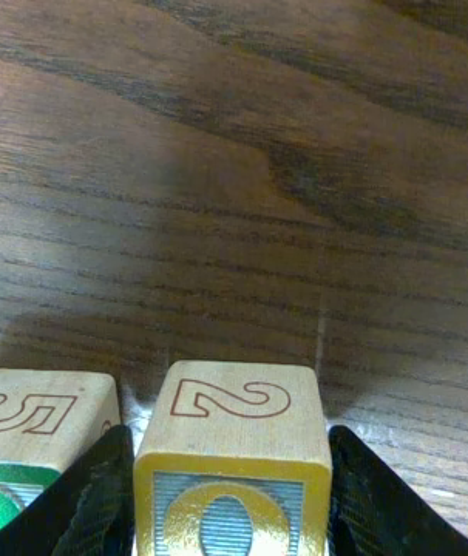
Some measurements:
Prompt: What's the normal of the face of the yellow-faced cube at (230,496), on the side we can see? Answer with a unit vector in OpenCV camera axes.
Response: [-0.05, 0.19, -0.98]

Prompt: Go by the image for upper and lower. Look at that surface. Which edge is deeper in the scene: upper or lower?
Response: The lower edge.

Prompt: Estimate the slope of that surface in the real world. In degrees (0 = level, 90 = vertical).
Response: 7 degrees.

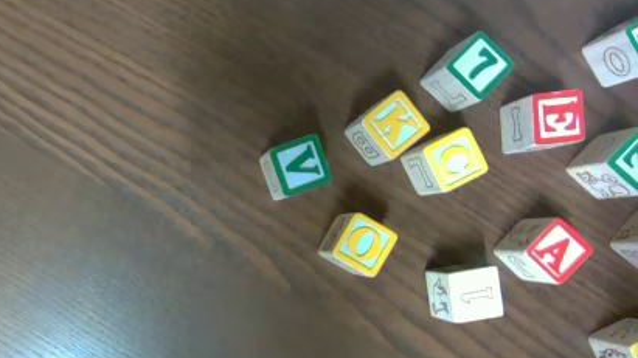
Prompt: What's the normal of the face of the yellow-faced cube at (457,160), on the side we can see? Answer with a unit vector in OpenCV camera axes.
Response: [0.28, -0.06, -0.96]

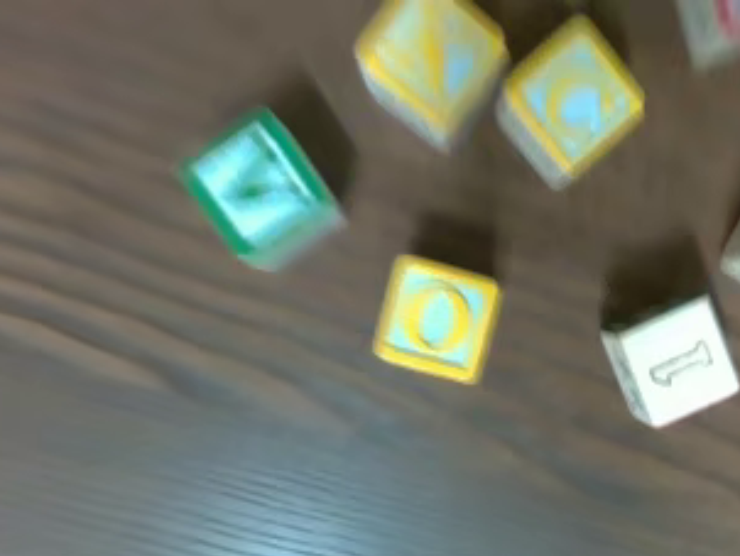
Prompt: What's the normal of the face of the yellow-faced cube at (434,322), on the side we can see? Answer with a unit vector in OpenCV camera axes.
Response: [-0.10, -0.01, -1.00]

